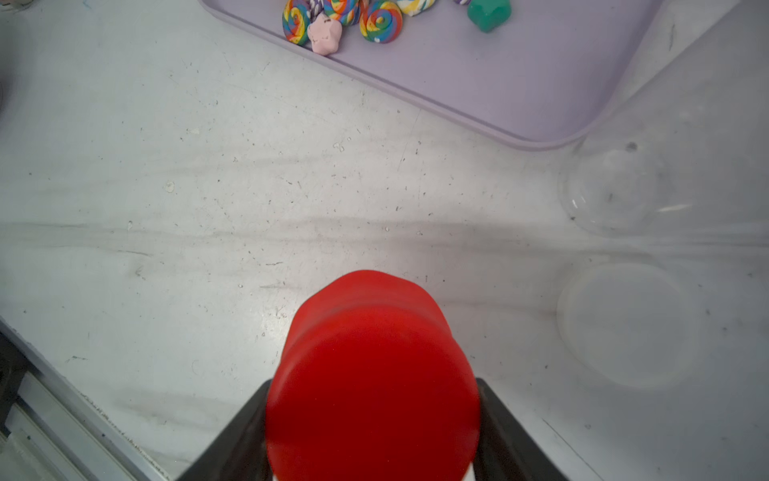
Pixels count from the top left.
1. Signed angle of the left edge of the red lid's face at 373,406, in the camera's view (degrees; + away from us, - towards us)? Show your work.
Normal (right, down, forward): [0.12, 0.07, -0.99]
Result: -5
